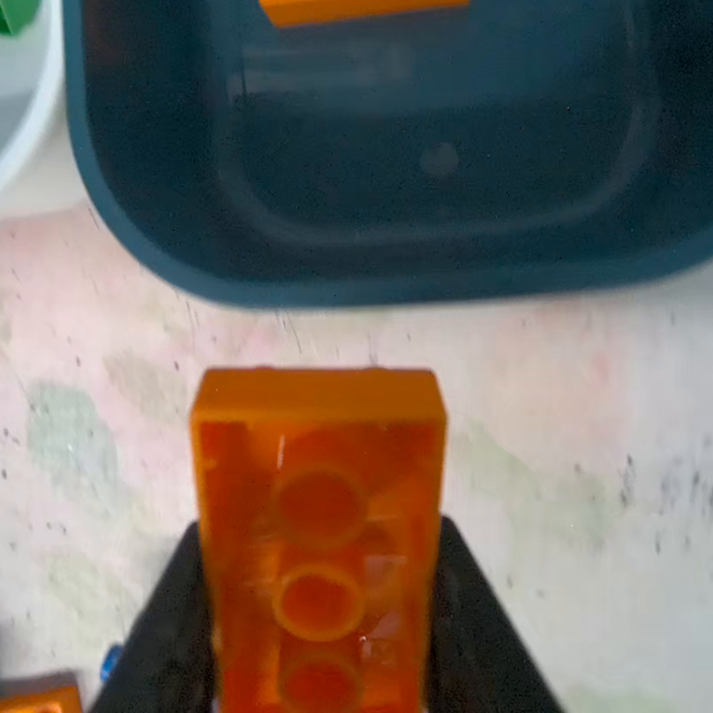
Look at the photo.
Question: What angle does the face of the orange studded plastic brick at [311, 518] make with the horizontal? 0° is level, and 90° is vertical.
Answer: 25 degrees

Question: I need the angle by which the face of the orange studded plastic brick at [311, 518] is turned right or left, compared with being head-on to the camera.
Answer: 6 degrees right

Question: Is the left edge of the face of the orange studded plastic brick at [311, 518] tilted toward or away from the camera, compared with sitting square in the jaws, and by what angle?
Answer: 4 degrees toward

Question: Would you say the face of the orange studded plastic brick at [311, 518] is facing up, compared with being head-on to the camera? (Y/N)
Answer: N

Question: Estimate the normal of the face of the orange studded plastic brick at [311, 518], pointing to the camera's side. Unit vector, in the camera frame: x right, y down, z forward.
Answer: [0.14, 0.46, -0.87]

